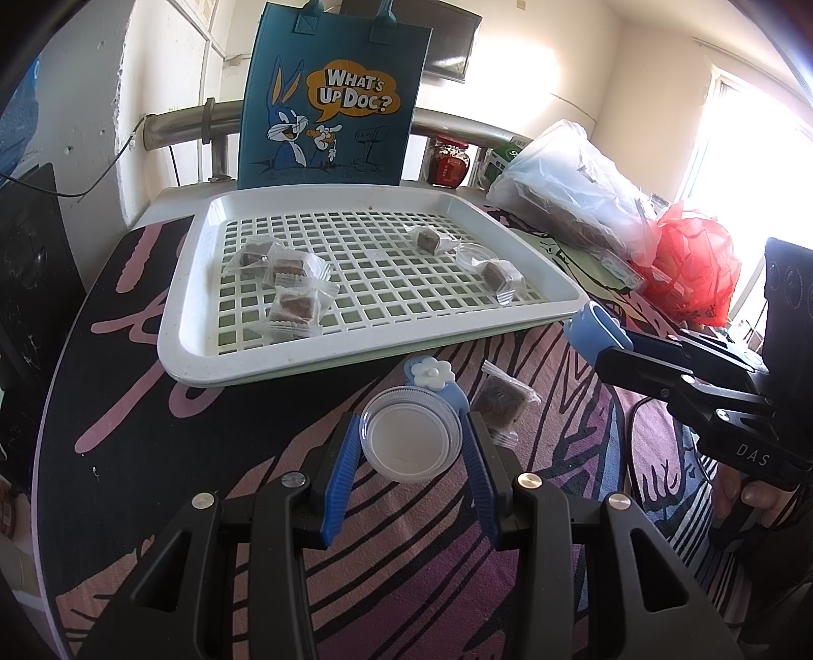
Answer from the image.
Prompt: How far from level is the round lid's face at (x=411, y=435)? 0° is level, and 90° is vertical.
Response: 20°

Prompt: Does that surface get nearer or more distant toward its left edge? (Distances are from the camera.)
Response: nearer

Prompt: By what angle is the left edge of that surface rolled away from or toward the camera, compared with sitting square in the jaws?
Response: 8° toward

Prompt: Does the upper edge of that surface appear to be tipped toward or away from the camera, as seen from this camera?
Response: away

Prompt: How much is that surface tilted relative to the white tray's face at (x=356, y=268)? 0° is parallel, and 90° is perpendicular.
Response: 20°

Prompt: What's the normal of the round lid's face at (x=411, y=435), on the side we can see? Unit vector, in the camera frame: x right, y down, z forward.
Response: [0.14, -0.48, -0.87]

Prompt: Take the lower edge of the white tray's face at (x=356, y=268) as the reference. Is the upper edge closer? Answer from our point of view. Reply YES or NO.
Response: NO

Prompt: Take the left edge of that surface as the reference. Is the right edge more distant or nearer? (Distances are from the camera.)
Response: more distant

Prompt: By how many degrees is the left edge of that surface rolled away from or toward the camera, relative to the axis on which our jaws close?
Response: 11° toward

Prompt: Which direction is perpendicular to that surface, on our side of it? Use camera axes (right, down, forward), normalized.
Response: [0.20, -0.74, -0.64]

